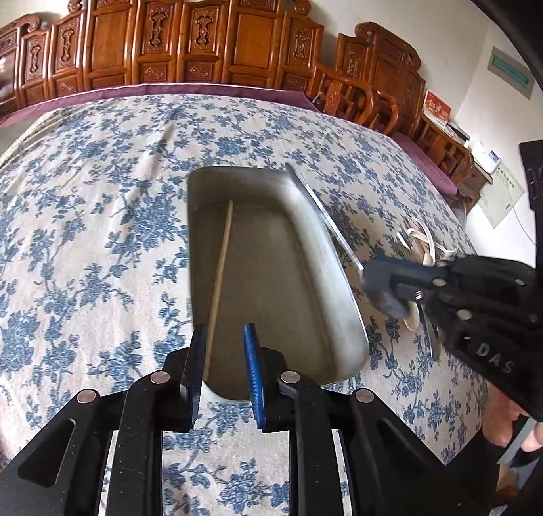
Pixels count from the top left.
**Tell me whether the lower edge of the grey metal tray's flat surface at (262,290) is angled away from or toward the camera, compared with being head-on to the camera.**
toward

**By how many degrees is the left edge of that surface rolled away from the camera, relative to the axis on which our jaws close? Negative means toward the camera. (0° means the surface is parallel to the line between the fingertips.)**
-7

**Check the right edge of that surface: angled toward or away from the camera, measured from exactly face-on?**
away

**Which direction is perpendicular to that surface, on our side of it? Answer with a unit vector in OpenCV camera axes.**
[0.28, -0.55, -0.79]

